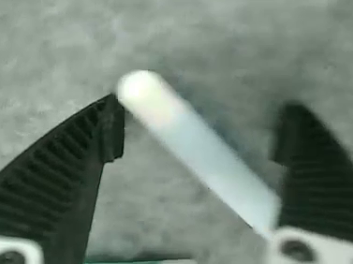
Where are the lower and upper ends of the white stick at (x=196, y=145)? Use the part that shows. (x=277, y=227) and (x=125, y=73)
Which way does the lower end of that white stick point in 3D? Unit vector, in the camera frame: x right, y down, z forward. (0.63, 0.62, 0.48)
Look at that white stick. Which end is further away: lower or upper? the lower end
